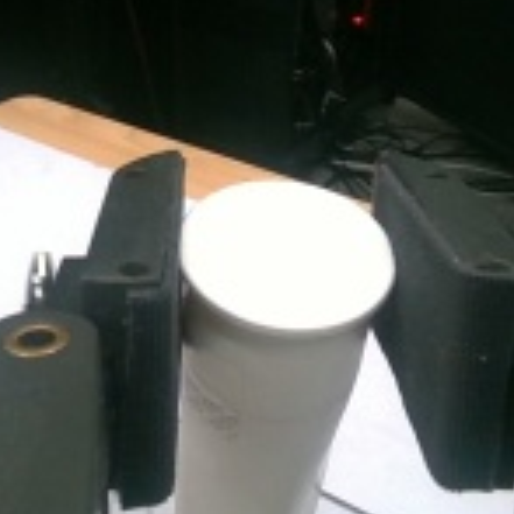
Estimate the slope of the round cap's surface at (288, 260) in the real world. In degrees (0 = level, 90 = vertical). 12°.
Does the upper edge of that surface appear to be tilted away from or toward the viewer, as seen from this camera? Away.
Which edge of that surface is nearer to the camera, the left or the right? Left.
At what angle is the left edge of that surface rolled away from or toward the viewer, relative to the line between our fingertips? Toward by 6°.
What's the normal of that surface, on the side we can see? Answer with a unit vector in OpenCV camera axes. (0.16, -0.72, -0.68)
